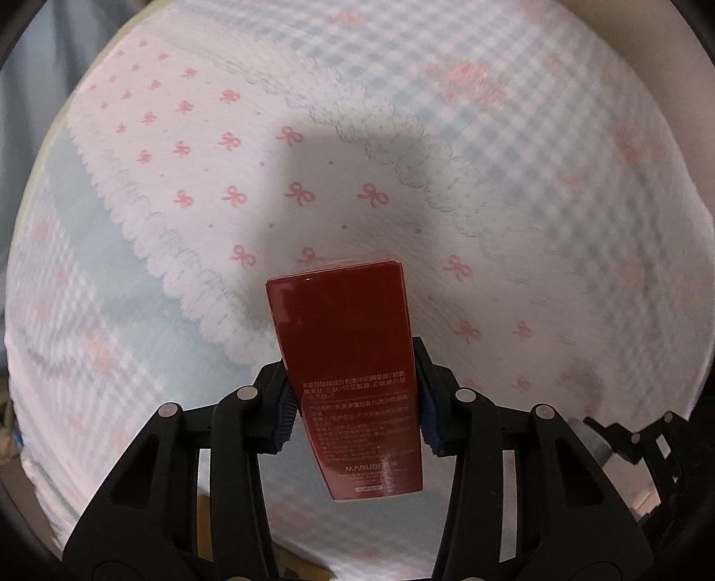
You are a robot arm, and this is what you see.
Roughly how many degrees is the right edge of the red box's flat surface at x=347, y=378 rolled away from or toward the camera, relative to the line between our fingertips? 1° toward
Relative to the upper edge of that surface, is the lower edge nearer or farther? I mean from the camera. Farther
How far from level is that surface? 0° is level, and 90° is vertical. 3°
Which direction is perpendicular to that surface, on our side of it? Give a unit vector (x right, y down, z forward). x=0.00, y=0.14, z=-0.99
